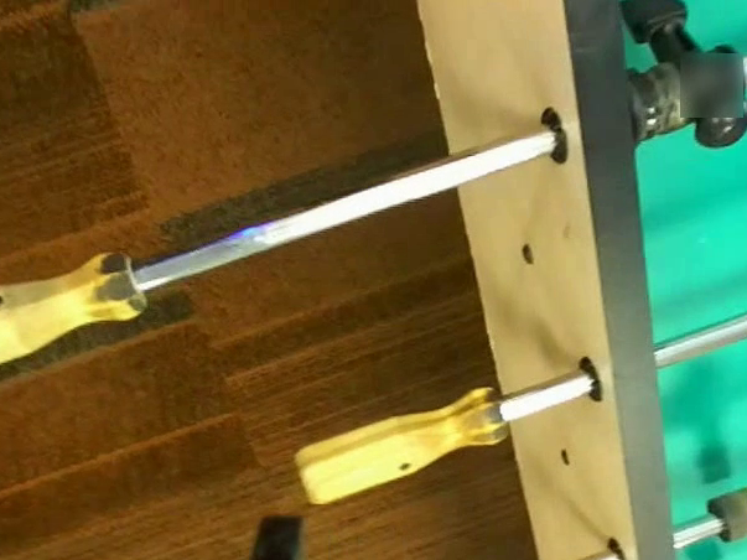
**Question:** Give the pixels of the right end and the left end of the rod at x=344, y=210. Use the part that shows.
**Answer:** x=558, y=135 and x=136, y=282

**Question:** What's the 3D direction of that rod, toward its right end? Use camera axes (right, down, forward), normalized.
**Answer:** (0.93, -0.33, 0.15)

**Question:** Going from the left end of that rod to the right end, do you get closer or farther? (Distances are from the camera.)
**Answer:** Farther.

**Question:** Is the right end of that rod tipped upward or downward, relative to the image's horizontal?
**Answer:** Up.

